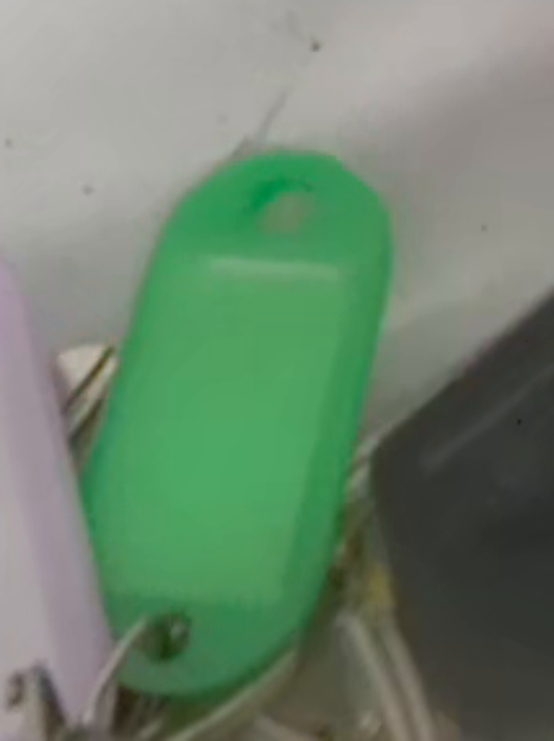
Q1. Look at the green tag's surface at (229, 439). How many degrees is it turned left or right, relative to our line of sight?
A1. 5° left

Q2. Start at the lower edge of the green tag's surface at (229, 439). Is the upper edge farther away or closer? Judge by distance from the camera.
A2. Farther away

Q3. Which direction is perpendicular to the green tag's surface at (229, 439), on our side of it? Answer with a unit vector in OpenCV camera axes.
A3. [-0.06, -0.39, -0.92]

